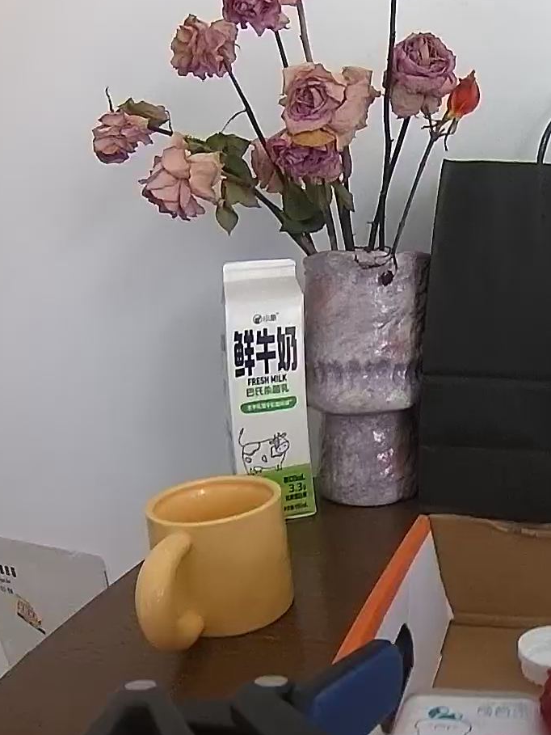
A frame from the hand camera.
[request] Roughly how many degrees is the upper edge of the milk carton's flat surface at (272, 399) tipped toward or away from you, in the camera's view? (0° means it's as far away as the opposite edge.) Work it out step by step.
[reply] Normal (right, down, forward): [0.16, 0.07, -0.98]
Result: 7° toward
